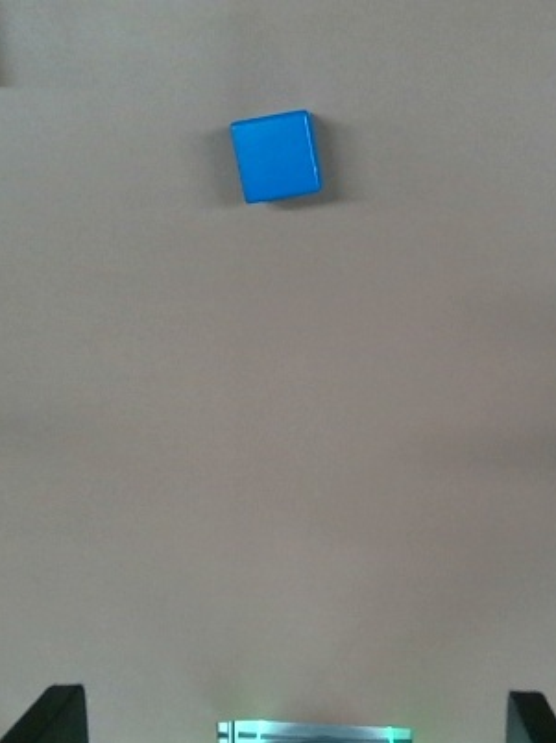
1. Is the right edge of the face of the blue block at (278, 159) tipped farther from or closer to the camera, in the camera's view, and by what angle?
7° closer
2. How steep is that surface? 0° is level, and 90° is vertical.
2°
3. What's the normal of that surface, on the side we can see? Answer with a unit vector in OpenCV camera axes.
x=-0.12, y=0.29, z=-0.95
